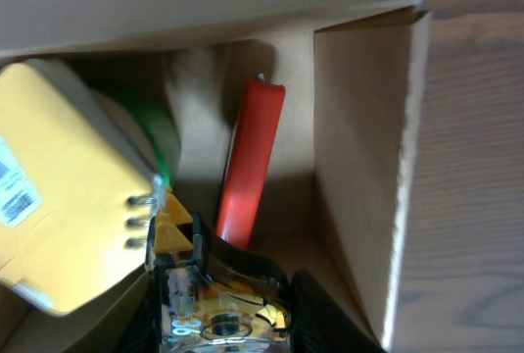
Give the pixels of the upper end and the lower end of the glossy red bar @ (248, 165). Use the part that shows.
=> (267, 82) and (229, 245)
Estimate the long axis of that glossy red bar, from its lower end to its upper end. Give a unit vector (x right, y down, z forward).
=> [0.23, -0.94, -0.24]
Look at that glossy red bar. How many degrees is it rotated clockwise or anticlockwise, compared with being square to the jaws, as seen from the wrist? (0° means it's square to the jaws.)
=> Clockwise by 11 degrees
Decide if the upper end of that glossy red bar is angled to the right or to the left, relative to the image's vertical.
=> Right
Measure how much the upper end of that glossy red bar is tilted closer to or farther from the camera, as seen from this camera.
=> Closer by 13 degrees
